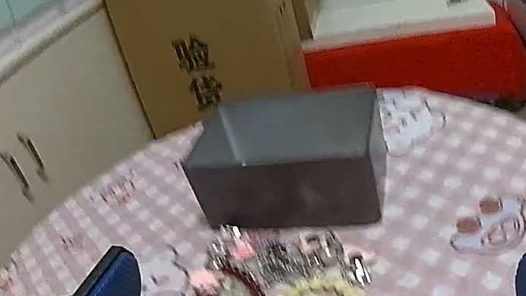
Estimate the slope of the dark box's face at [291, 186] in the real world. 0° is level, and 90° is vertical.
89 degrees.

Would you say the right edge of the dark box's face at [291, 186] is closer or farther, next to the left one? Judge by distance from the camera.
Closer.

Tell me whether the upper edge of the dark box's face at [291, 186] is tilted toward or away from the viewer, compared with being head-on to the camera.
Toward.

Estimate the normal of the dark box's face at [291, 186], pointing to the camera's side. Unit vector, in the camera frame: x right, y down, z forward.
(-0.25, 0.57, -0.78)

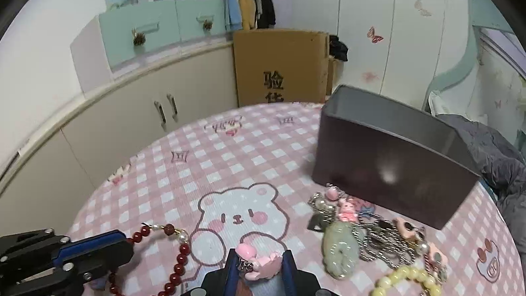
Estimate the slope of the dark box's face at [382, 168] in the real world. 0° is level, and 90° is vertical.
90 degrees.

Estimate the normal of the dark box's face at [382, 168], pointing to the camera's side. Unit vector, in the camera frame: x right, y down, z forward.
(-0.46, 0.52, -0.72)

